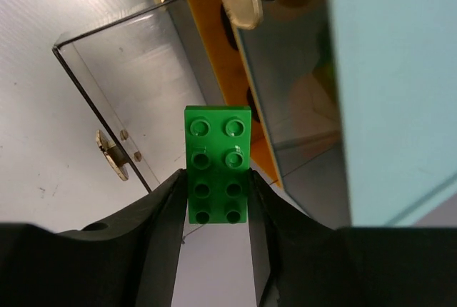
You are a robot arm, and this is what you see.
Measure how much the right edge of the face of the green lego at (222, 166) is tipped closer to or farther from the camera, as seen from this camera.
1 degree farther from the camera
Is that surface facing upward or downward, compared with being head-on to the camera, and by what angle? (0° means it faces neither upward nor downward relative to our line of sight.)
22 degrees downward
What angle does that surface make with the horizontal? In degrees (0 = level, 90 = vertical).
25 degrees
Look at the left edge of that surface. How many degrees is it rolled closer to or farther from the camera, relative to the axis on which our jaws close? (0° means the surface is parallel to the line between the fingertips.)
3 degrees closer to the camera
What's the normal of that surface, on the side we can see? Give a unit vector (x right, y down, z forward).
x=0.04, y=0.34, z=-0.94
